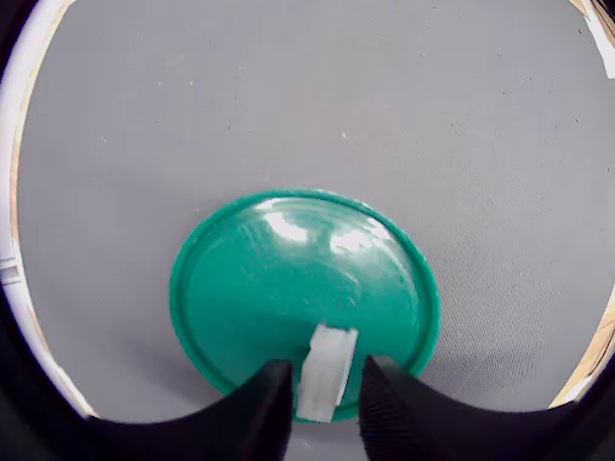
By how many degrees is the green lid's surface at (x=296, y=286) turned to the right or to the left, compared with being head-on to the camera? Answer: left by 8 degrees
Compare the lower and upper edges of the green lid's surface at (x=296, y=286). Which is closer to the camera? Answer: upper
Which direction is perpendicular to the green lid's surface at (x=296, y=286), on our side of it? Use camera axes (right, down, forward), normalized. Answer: [-0.10, 0.12, -0.99]
